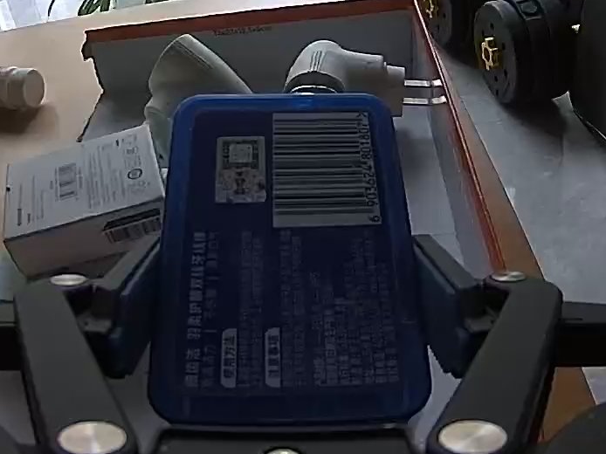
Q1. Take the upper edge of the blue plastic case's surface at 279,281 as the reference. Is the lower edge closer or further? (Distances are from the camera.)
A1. Closer.

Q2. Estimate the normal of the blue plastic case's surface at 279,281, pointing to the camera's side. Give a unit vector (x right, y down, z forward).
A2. x=0.02, y=-0.54, z=-0.84

